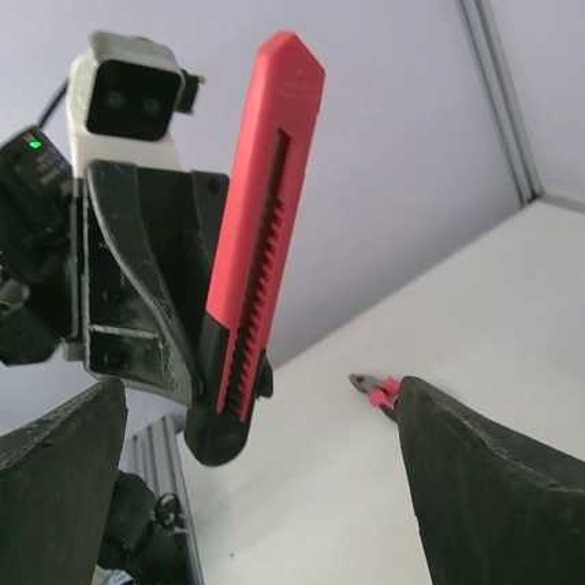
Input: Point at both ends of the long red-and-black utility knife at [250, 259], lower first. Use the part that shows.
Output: [215, 466] and [289, 32]
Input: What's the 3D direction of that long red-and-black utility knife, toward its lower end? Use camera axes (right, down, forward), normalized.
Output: [-0.19, 0.90, 0.40]
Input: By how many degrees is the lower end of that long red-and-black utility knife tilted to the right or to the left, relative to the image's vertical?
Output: to the left by 10°
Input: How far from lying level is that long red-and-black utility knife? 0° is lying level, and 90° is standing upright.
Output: 51°
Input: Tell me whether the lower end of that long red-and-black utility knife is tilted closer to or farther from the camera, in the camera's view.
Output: farther from the camera
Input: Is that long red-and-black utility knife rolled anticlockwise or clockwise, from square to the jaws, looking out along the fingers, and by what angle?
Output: clockwise by 10°
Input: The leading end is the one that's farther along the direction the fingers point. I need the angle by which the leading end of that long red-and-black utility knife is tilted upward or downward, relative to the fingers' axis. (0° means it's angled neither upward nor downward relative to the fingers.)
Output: upward by 67°
